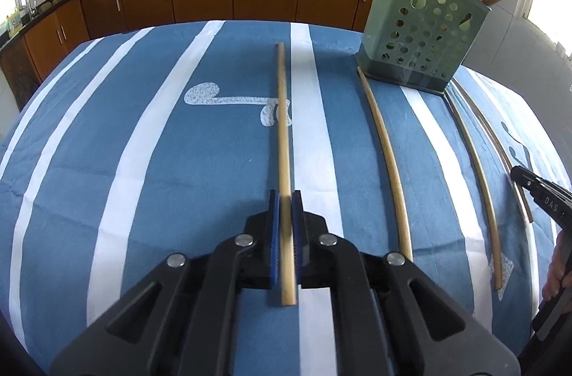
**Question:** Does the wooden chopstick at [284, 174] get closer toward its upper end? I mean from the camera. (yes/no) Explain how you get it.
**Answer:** Ends: upper [280, 42]; lower [288, 305]
Axis, lower to upper (right, down, forward): (-0.03, -0.89, 0.46)
Result: no

